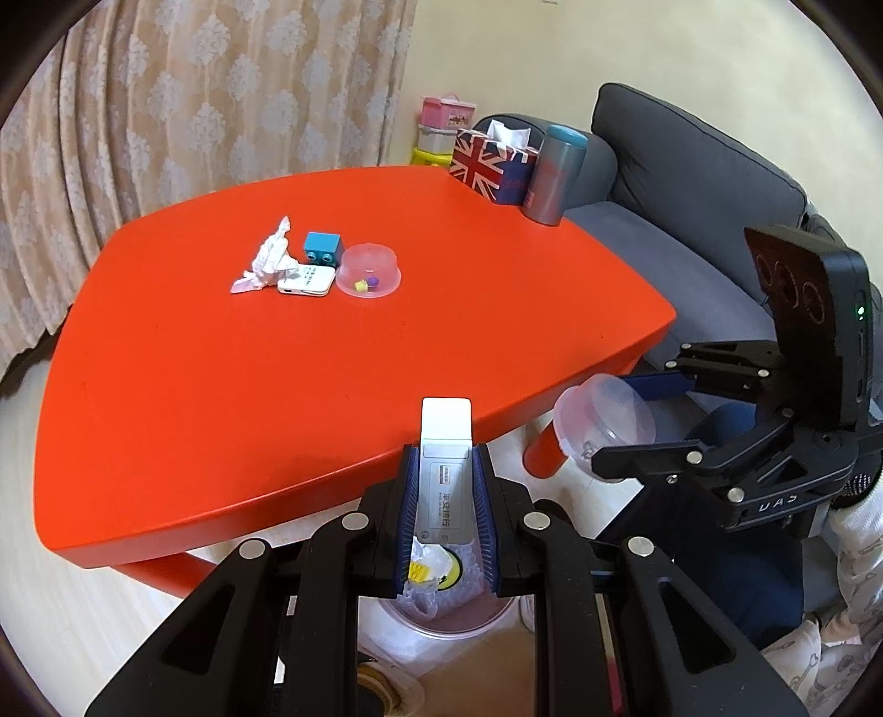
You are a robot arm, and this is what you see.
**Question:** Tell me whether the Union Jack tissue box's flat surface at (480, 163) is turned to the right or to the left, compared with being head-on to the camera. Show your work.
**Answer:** Normal (right, down, forward): (-0.88, 0.24, -0.42)
Result: Left

